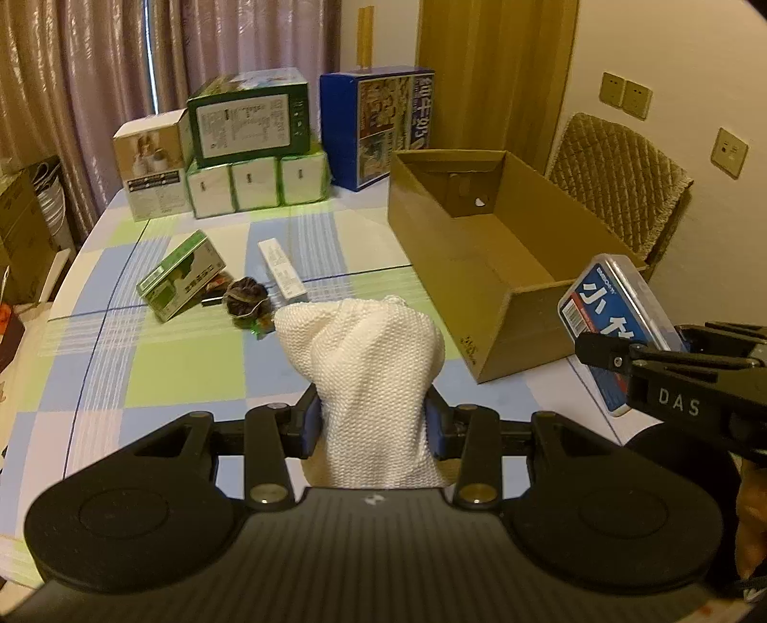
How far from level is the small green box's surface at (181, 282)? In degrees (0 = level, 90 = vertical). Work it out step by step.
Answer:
Normal (right, down, forward): [0.74, 0.45, -0.50]
Up: [0.07, -0.71, -0.70]
Result: 85 degrees
